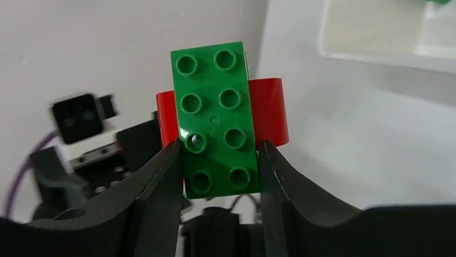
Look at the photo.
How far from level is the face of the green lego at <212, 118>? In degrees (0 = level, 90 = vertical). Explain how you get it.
Normal (right, down, forward): (-0.04, 0.01, -1.00)
Up: (-0.96, -0.08, -0.28)
Result: 72°

